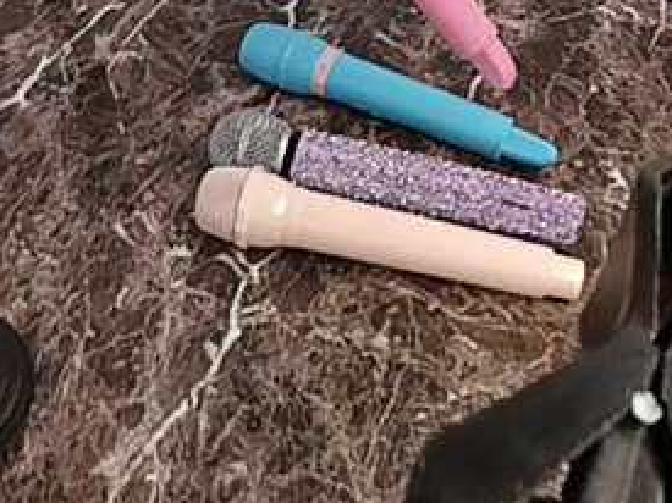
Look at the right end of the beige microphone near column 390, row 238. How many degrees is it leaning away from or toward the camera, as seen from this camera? Toward by 1°
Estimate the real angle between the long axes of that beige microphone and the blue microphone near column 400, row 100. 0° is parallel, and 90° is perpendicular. 13°
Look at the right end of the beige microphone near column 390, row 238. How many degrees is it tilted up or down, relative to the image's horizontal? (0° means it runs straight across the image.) Down by 12°
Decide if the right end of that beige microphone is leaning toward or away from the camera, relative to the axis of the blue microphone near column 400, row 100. Away
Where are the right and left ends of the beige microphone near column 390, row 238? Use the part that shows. column 583, row 281 and column 197, row 196
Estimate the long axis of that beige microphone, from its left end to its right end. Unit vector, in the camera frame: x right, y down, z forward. [0.97, 0.21, -0.07]
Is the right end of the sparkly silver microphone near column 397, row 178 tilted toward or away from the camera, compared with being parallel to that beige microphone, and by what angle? Toward by 3°
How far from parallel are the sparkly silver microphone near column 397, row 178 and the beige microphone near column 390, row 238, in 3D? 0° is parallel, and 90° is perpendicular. 3°
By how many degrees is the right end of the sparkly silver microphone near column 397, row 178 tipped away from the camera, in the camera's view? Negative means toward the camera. -4
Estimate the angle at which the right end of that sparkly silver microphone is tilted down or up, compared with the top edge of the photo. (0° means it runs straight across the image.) Down by 14°
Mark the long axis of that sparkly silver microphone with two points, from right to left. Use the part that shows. column 582, row 227 and column 212, row 132
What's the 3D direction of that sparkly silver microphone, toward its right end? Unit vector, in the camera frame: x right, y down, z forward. [0.96, 0.25, -0.11]
